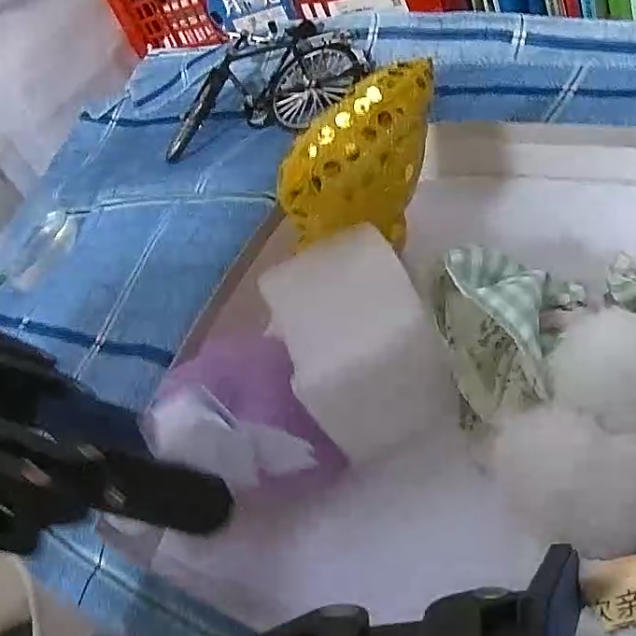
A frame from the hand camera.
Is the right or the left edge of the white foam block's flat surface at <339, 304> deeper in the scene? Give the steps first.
Normal (right, down, forward): (-0.43, -0.48, -0.77)
Result: the left edge

